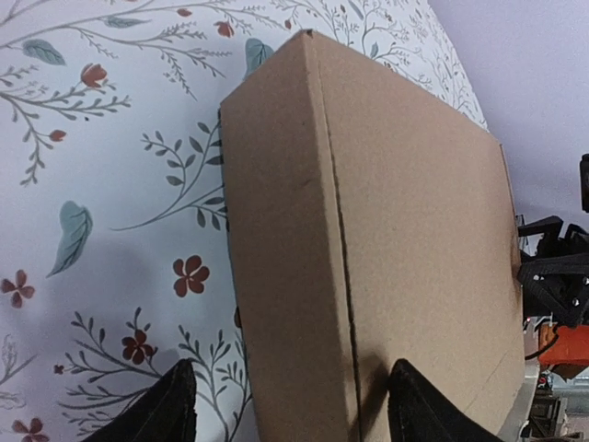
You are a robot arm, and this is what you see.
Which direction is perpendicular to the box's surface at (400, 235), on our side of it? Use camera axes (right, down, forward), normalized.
(0.61, -0.14, -0.78)
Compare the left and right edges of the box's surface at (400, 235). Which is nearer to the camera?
The left edge
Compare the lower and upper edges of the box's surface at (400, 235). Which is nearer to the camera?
The lower edge
